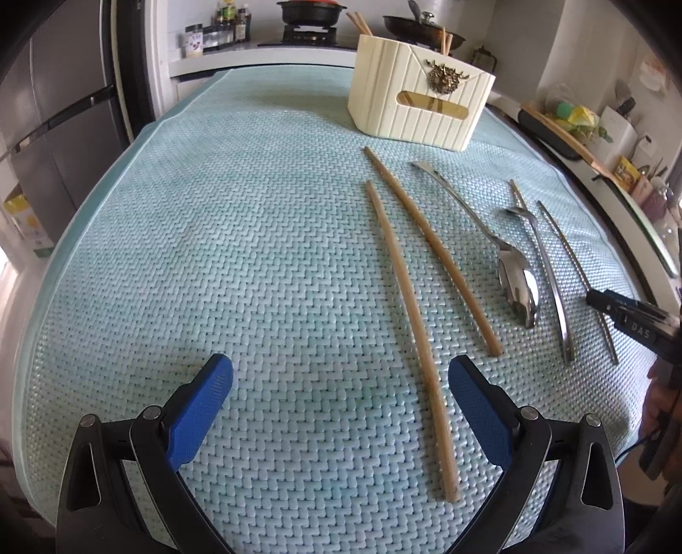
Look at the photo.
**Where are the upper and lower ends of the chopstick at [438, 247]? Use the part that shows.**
[364, 147] and [499, 355]

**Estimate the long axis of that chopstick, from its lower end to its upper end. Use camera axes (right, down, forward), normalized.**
x=-0.30, y=-0.79, z=0.53

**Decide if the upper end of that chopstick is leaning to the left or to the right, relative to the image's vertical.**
to the left

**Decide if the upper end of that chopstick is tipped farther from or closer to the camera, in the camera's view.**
farther from the camera

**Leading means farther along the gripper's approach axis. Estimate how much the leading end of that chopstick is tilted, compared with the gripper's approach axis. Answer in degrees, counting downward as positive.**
-42

